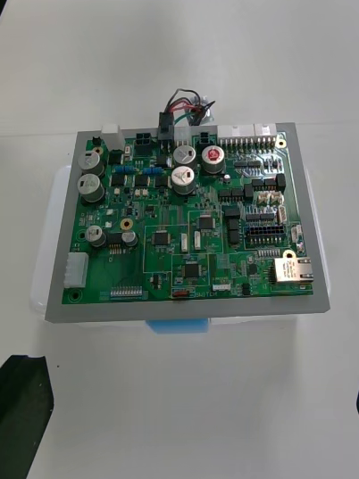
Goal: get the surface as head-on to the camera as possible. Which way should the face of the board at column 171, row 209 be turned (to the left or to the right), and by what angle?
Turn it 8° right
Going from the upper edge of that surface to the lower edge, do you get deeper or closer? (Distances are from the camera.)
Closer
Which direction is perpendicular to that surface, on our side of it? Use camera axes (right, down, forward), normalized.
x=-0.11, y=-0.37, z=-0.92
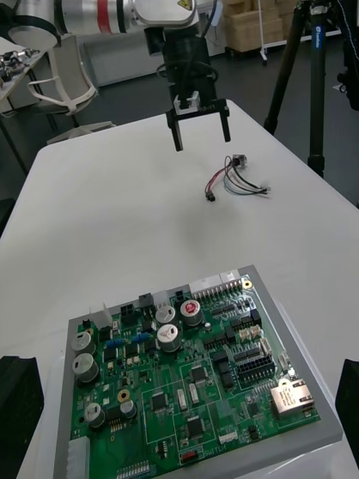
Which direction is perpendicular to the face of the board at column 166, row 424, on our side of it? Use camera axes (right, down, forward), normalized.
x=-0.22, y=-0.74, z=-0.63
